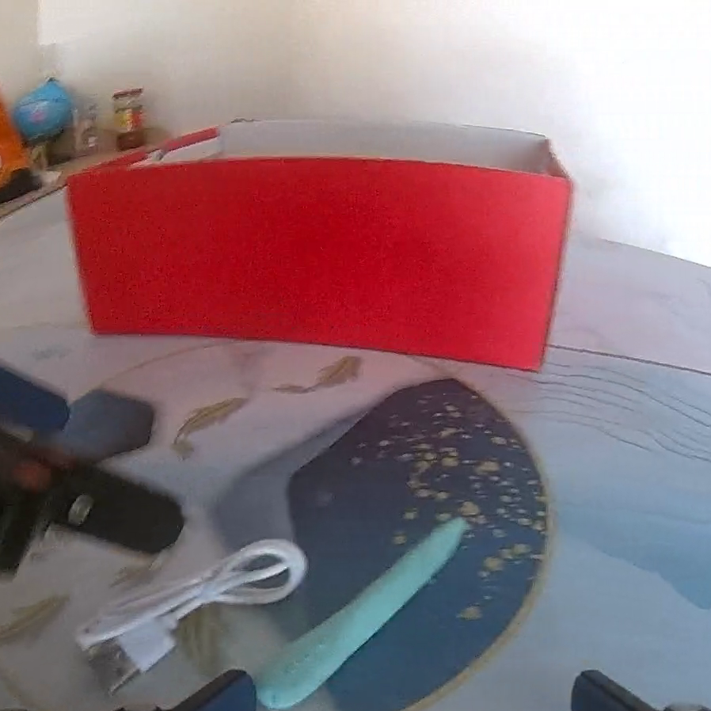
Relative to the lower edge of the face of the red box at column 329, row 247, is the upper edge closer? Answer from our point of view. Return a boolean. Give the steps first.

Normal (right, down, forward): [-0.23, 0.50, -0.83]
Result: True

